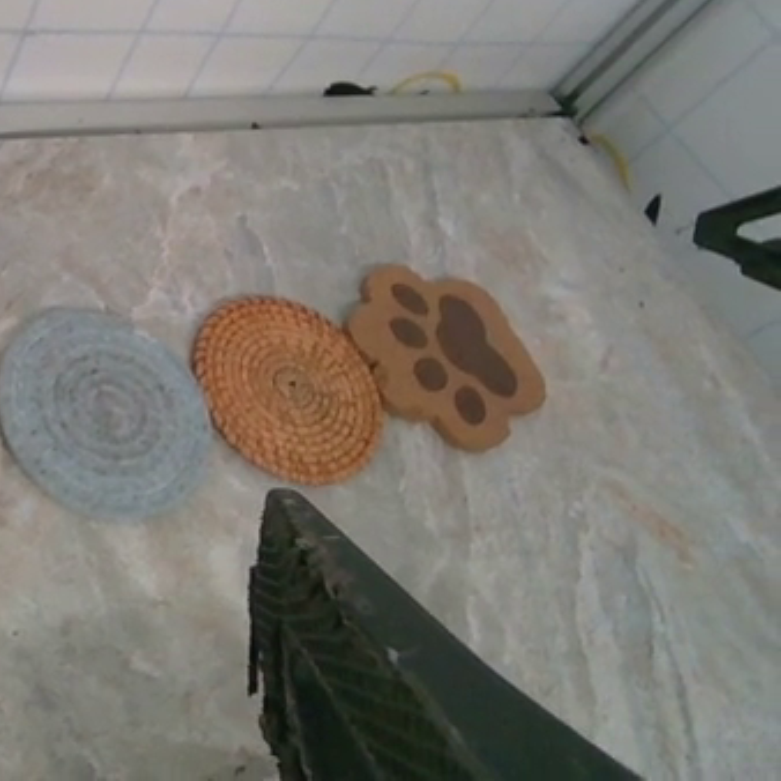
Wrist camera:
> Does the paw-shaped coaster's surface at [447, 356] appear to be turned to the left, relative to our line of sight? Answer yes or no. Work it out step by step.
Normal (right, down, forward): [0.56, -0.46, -0.69]
Result: No
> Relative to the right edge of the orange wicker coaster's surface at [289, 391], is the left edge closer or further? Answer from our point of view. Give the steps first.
Normal (right, down, forward): [0.55, -0.45, -0.70]
Result: Closer
